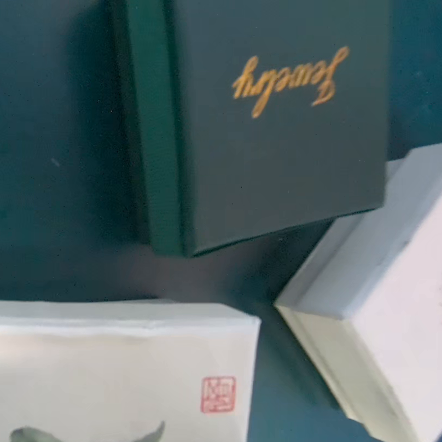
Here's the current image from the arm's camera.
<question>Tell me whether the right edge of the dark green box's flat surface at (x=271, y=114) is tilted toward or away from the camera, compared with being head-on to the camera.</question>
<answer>away</answer>
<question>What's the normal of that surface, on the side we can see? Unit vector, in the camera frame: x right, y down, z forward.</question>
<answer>x=0.66, y=-0.05, z=-0.75</answer>
